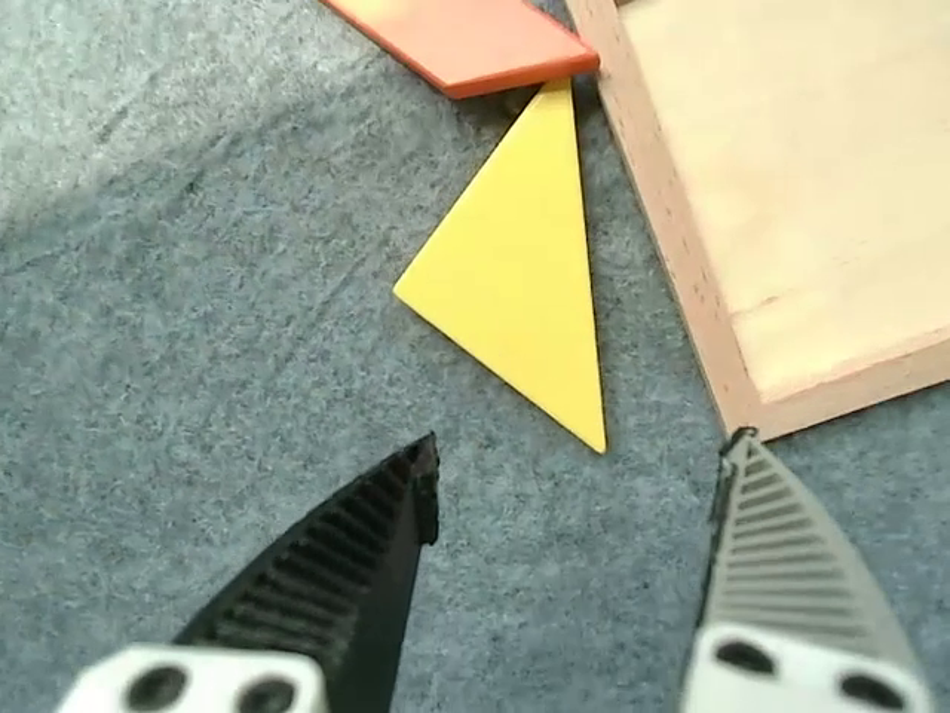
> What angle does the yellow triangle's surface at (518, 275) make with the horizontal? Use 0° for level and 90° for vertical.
2°
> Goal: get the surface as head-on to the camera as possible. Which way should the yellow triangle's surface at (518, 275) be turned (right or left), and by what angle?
turn it 5° right
